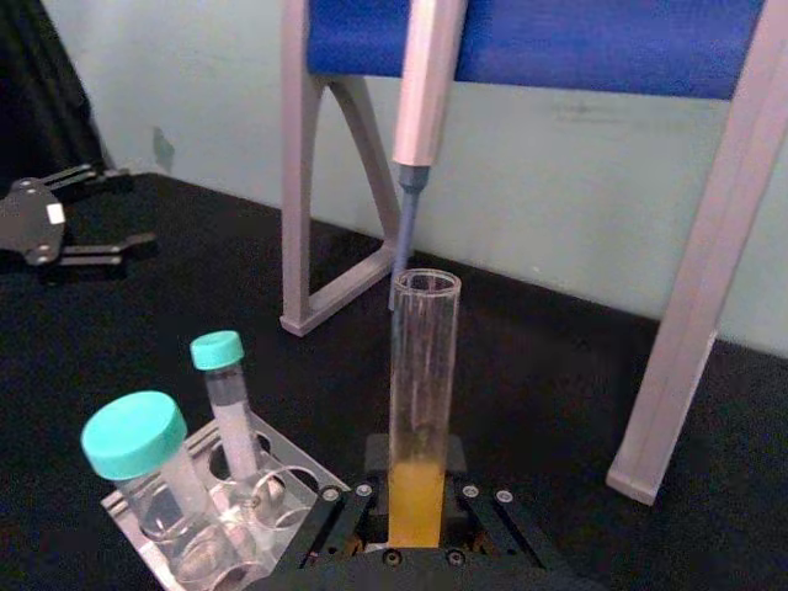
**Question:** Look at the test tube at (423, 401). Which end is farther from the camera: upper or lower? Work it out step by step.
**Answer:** Ends: lower (413, 548); upper (431, 269)
Axis, upper to lower (right, down, forward): (-0.03, 0.93, 0.37)
Result: Lower.

